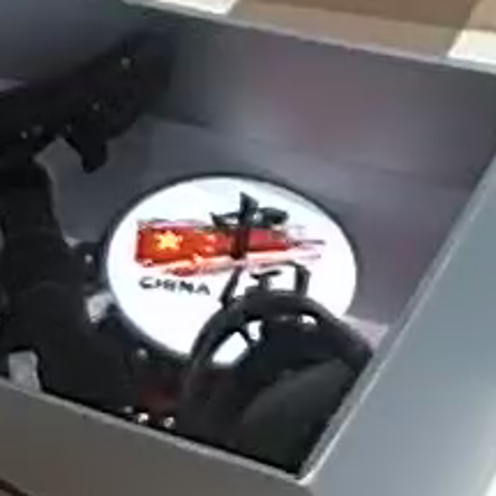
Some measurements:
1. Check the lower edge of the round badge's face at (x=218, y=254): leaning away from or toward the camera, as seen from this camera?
toward the camera
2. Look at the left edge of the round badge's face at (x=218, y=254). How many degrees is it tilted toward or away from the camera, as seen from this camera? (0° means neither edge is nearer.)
toward the camera by 3 deg
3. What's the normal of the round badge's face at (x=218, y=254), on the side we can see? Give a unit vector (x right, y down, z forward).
[0.05, -0.67, -0.74]
